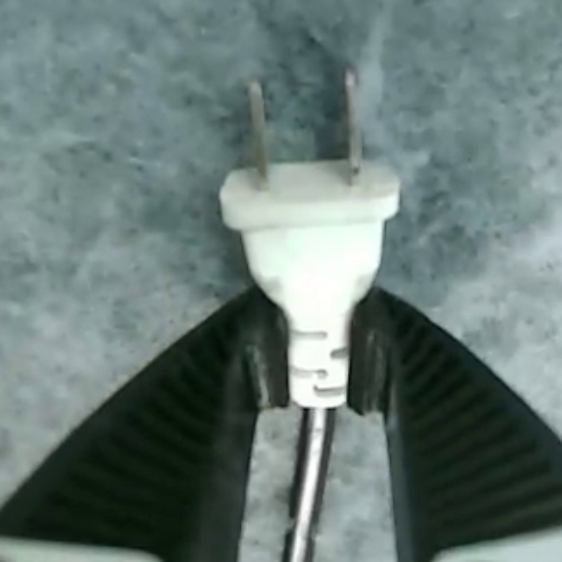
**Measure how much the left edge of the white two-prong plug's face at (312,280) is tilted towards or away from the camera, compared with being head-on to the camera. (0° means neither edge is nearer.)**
3 degrees away

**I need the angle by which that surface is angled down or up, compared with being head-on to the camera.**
28 degrees down

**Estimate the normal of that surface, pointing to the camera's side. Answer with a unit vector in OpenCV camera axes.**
(-0.08, 0.47, -0.88)

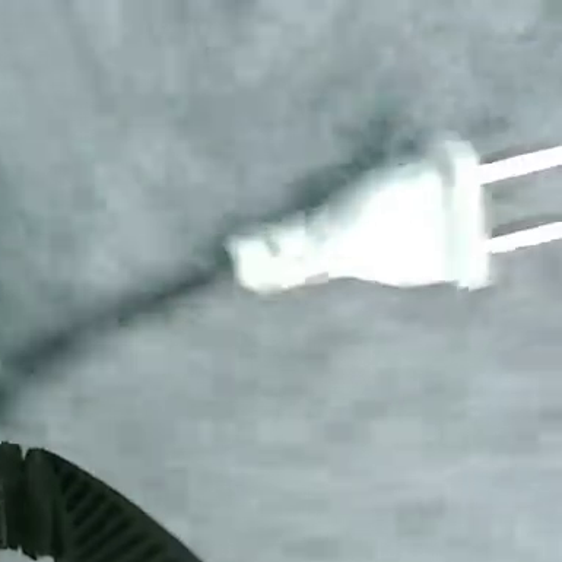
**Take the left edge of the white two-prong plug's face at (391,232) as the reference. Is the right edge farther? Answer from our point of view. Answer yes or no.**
yes

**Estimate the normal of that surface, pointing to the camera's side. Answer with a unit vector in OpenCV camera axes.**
(0.16, 0.30, -0.94)

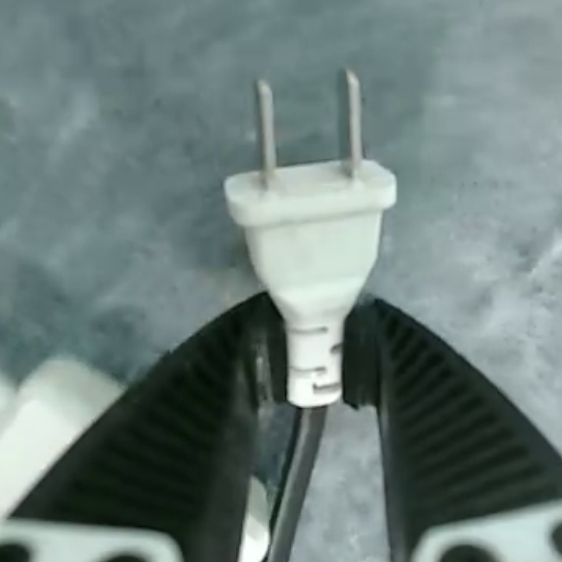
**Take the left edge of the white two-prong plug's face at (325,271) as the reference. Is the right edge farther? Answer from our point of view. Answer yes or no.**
yes

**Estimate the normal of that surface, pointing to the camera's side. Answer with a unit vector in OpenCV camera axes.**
(0.11, 0.44, -0.89)

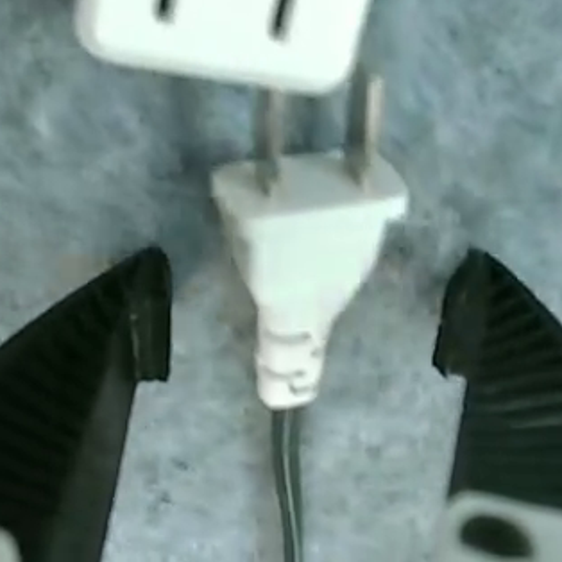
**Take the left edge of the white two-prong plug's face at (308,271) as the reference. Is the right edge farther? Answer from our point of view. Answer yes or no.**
yes

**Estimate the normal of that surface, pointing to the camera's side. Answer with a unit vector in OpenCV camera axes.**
(0.27, 0.59, -0.76)

